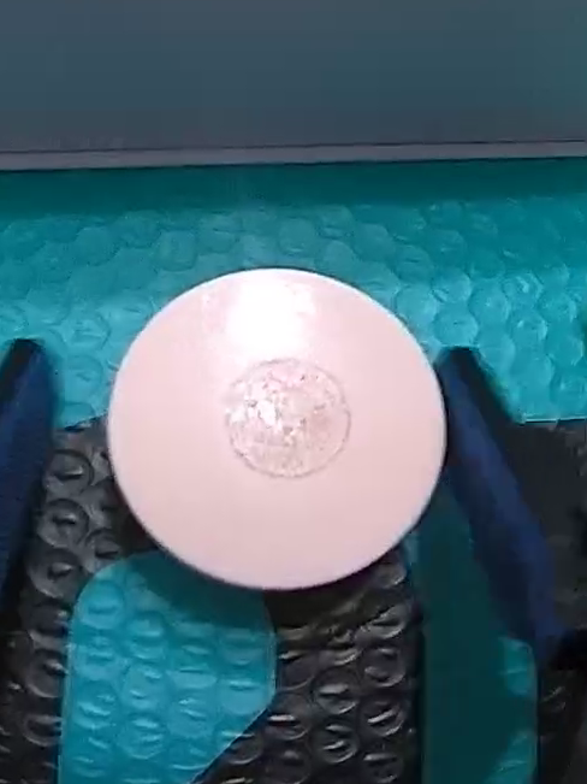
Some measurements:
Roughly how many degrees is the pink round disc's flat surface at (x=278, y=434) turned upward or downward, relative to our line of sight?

Up by 9 degrees.

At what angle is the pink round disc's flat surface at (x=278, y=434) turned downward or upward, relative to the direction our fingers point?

Up by 45 degrees.

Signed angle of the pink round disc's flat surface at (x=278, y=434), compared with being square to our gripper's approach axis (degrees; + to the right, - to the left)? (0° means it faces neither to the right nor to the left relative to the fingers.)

0

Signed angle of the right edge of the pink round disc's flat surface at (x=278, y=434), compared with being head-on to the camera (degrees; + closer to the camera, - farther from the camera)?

-4

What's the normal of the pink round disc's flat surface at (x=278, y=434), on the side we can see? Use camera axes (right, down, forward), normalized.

x=0.09, y=-0.21, z=-0.97

